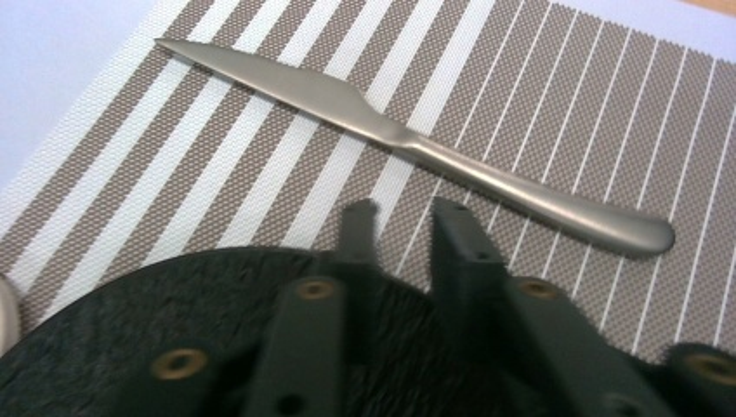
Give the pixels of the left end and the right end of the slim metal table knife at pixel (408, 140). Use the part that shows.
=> (160, 28) and (664, 257)
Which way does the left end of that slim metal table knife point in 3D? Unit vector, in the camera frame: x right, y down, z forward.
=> [-0.89, -0.44, 0.15]
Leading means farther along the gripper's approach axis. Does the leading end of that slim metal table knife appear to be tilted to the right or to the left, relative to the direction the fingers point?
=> Left
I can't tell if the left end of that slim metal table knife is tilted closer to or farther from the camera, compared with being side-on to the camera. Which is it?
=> Farther
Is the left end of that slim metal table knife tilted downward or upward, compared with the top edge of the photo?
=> Up
